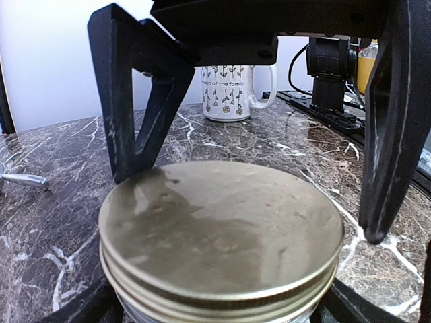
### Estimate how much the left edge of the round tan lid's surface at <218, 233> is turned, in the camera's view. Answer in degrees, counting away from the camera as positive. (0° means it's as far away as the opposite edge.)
-3

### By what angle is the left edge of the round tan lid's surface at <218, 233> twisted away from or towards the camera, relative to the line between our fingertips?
Towards the camera by 2°

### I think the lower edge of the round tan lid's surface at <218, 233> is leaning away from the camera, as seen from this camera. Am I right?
No

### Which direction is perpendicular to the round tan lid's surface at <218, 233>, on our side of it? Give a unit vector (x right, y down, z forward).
x=0.03, y=-0.89, z=-0.45

